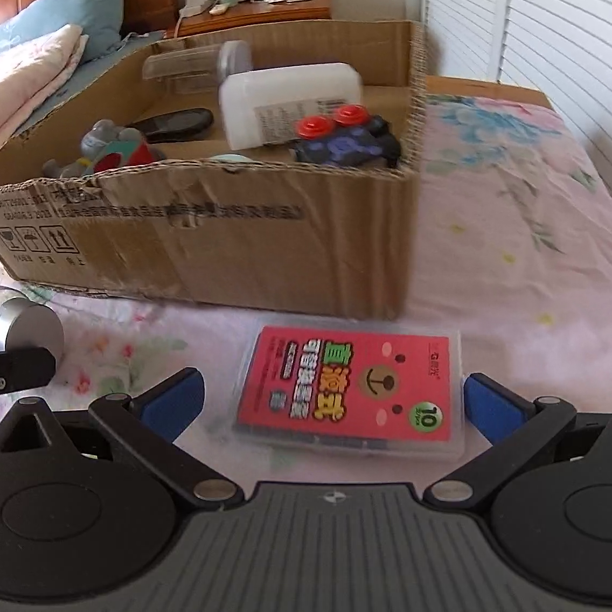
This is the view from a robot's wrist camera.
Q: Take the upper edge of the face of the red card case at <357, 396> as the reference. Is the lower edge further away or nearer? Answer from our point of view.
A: Nearer
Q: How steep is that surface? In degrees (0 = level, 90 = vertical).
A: 2°
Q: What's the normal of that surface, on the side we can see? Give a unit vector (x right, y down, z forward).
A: x=-0.11, y=-0.59, z=-0.80
